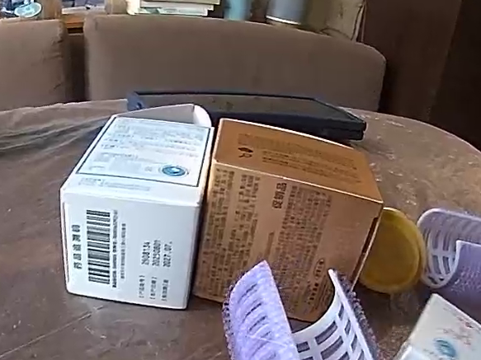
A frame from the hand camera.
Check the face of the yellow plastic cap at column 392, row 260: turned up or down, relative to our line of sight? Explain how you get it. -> Normal (right, down, forward): [-0.17, 0.12, -0.98]
Result: down
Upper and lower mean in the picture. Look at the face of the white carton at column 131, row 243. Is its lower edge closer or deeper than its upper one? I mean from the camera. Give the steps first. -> Normal (right, down, forward): [-0.04, 0.39, -0.92]
Result: deeper
